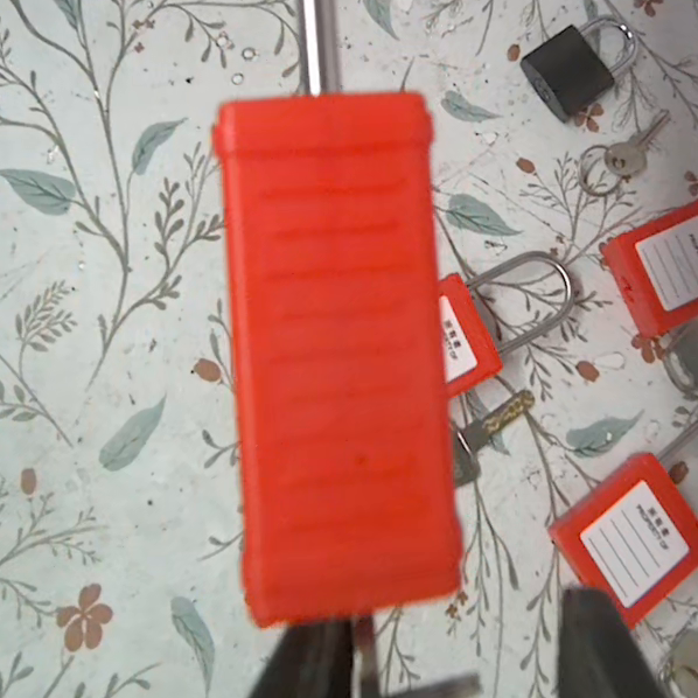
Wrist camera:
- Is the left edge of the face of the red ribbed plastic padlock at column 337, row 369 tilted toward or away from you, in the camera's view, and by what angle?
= 3° toward me.
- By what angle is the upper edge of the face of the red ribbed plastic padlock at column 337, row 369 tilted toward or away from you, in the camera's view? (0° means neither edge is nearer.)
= 8° toward me.
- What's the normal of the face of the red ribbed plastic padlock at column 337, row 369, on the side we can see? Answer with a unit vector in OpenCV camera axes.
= (0.07, 0.11, -0.99)
